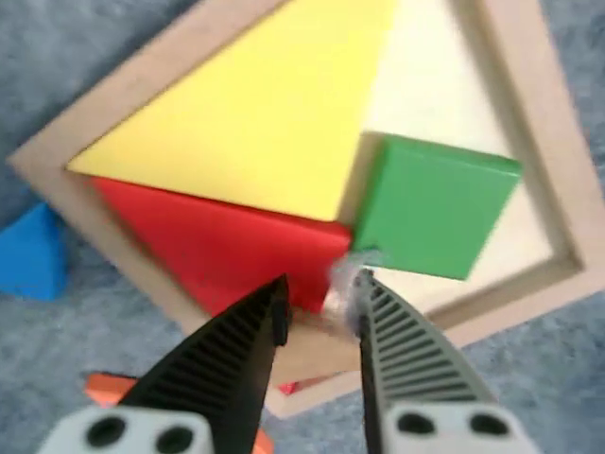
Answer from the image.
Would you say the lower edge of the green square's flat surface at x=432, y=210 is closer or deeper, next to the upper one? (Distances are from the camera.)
deeper

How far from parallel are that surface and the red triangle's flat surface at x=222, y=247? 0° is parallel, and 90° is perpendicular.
3°

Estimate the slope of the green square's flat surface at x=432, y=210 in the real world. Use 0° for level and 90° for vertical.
2°

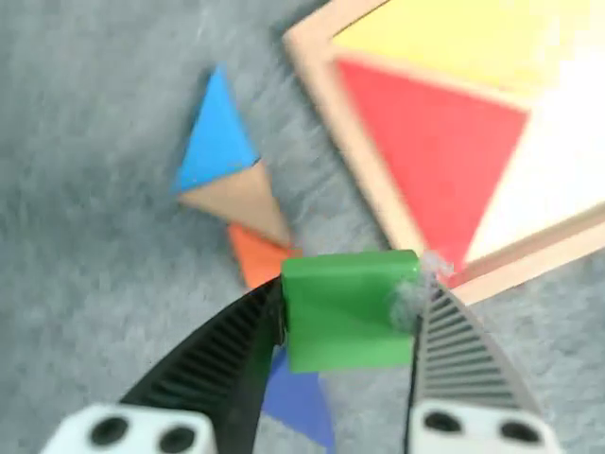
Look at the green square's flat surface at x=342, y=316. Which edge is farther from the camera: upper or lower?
the lower edge

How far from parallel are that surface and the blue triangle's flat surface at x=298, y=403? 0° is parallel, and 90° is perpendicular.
4°

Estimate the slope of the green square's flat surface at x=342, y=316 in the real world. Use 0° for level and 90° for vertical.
5°

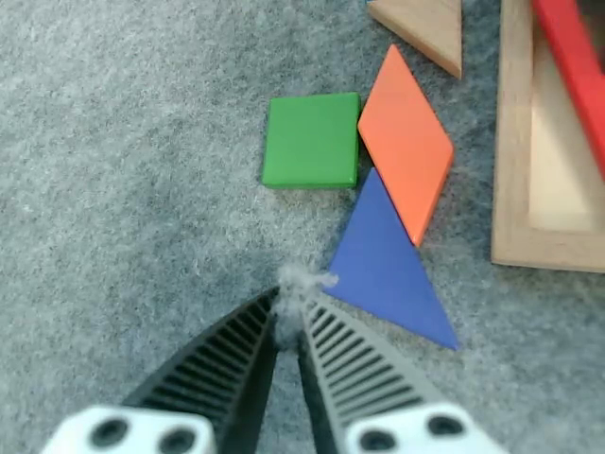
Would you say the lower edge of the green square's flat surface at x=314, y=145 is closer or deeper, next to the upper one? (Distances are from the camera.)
closer

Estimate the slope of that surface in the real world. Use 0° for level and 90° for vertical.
0°

